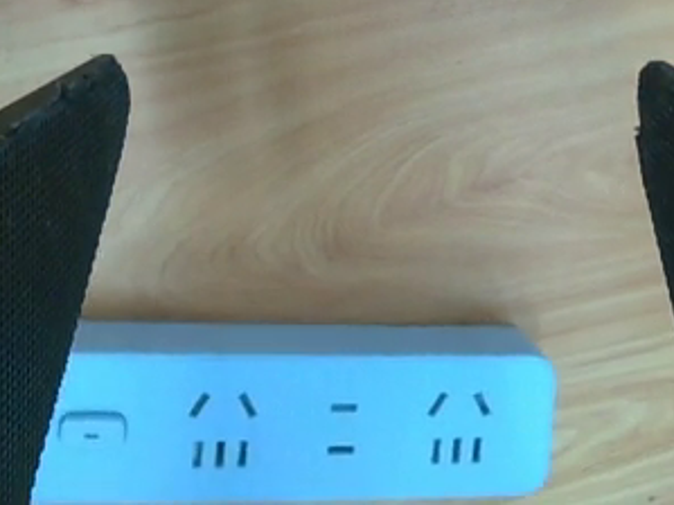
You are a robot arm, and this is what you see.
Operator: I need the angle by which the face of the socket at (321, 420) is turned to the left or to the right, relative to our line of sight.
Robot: right by 6°
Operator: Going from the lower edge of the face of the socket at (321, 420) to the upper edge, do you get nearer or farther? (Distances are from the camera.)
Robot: nearer
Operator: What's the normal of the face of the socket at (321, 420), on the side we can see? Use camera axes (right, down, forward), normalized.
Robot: [0.10, 0.30, -0.95]
